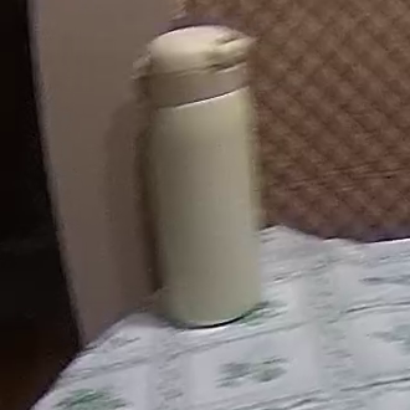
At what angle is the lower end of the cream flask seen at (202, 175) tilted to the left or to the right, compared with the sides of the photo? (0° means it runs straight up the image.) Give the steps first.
Ends: lower (211, 327); upper (202, 24)
Result: to the right by 2°
